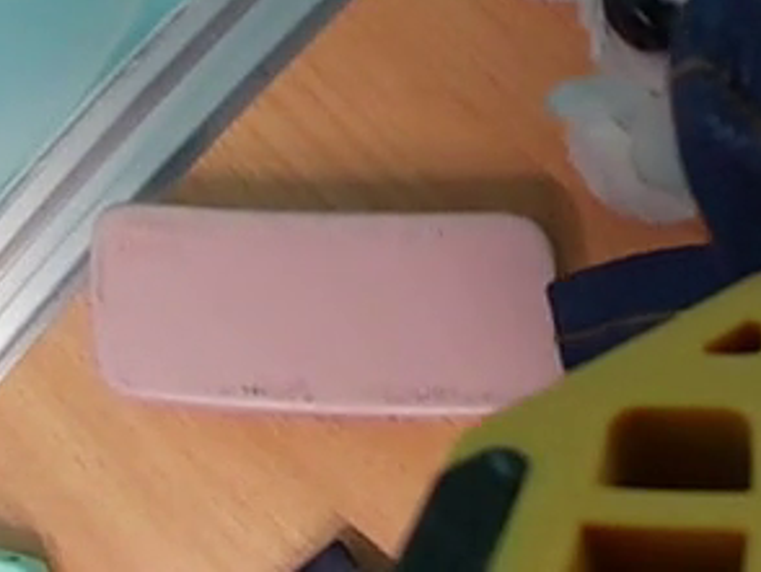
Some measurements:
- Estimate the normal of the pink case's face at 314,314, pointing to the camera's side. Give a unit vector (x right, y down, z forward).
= [-0.12, -0.08, -0.99]
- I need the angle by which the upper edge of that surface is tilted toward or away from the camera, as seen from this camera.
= 3 deg away
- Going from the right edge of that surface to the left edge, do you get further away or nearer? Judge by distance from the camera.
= Further away
